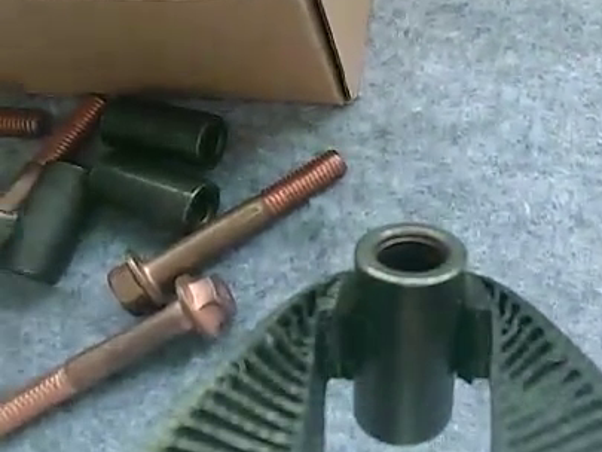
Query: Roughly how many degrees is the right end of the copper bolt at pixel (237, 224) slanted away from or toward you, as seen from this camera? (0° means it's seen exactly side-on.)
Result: away by 3 degrees
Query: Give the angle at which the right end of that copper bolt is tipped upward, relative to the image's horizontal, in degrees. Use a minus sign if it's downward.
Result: 32
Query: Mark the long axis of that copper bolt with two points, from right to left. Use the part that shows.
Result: (342, 158) and (118, 300)
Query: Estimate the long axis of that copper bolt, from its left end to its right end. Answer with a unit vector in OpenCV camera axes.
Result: [0.82, -0.55, 0.12]
